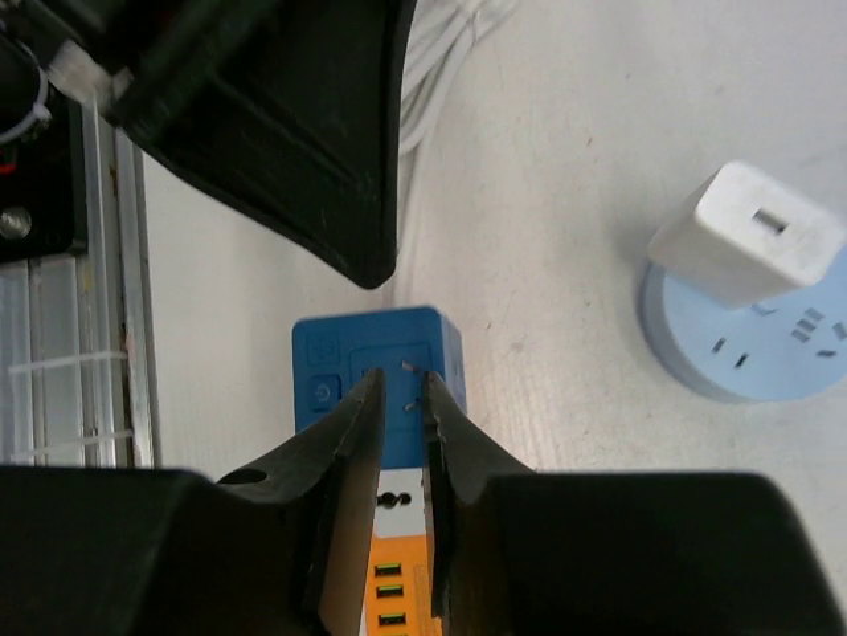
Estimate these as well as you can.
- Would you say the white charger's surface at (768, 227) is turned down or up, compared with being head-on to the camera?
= Up
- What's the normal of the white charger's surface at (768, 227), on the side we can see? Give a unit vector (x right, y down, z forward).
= [-0.08, -0.15, -0.99]
